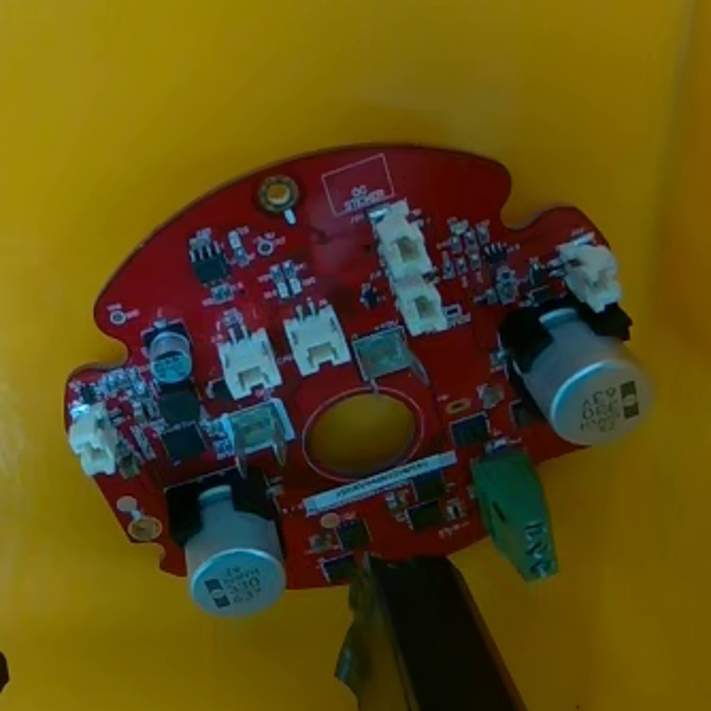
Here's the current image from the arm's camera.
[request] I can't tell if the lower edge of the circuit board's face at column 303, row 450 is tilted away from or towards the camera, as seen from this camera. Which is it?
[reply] away from the camera
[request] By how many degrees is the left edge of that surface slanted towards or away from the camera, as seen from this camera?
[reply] towards the camera by 15 degrees
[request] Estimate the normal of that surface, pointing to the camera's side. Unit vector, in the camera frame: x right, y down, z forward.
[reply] x=0.24, y=0.59, z=-0.77
